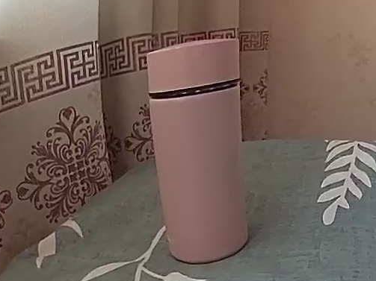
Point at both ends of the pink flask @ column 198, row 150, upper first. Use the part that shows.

column 189, row 42 and column 216, row 259

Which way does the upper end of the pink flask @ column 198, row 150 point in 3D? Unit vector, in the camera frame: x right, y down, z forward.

x=-0.17, y=-0.96, z=-0.22

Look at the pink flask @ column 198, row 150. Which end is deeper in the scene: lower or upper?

The lower end

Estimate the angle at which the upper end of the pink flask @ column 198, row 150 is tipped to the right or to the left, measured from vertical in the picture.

To the left by 7 degrees

